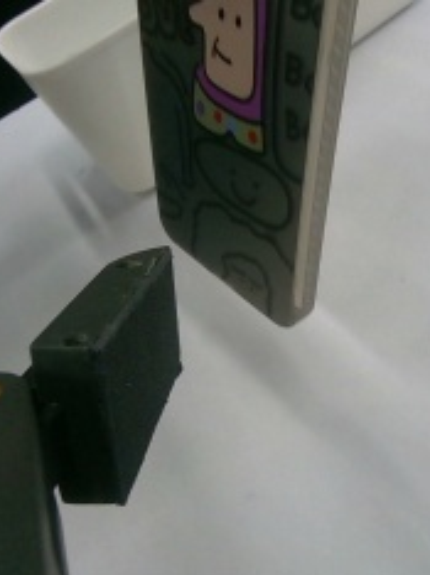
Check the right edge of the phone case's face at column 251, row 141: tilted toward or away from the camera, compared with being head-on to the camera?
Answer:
toward the camera
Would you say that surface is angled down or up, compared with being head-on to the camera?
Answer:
down
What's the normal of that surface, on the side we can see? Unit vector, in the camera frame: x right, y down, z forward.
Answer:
[-0.76, 0.41, -0.50]
